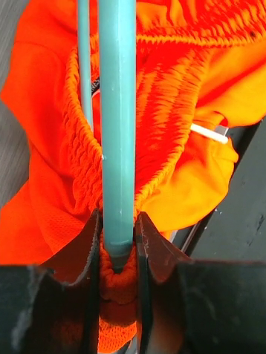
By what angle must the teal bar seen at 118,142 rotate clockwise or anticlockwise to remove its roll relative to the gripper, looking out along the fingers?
0°

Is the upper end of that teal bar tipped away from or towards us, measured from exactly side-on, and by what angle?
towards us by 20°

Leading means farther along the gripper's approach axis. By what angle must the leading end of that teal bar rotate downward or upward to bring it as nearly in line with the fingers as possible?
turn it downward by 63°

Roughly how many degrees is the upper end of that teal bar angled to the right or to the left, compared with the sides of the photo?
0°

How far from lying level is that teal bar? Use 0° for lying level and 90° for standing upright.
13°

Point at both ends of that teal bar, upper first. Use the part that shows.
118,0 and 118,269

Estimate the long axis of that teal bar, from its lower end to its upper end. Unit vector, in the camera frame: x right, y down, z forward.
[0.02, -0.92, -0.39]

